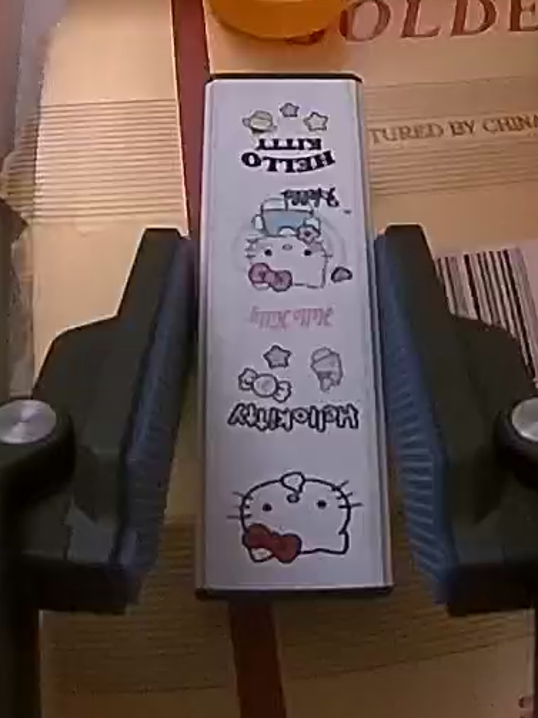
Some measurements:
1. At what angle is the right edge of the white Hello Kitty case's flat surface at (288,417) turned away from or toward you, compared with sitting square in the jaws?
0°
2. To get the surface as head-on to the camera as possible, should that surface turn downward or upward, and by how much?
Turn it 6° down
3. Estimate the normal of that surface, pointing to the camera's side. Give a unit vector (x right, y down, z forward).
[-0.01, -0.17, -0.99]
